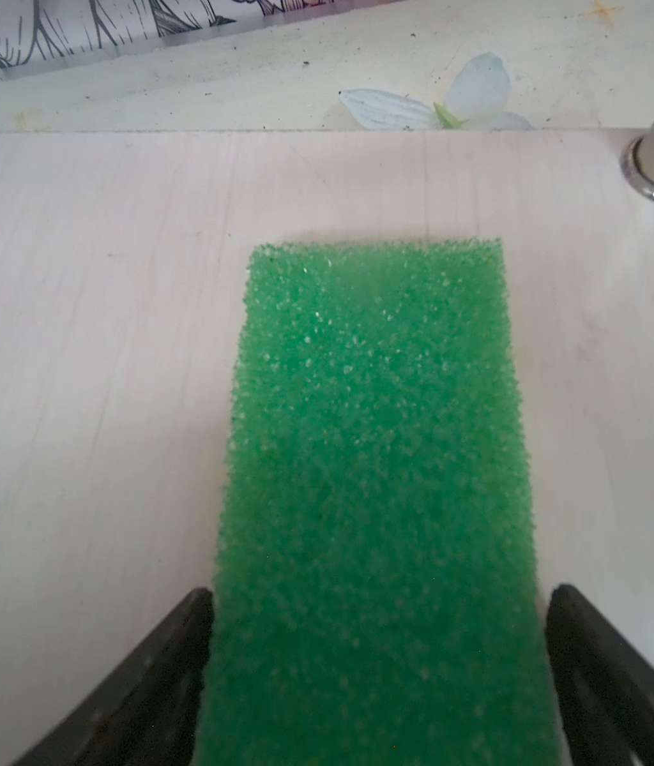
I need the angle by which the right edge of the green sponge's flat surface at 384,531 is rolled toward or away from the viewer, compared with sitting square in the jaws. toward by 1 degree
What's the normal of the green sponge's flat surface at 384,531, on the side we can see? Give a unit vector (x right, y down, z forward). (-0.14, -0.36, -0.92)
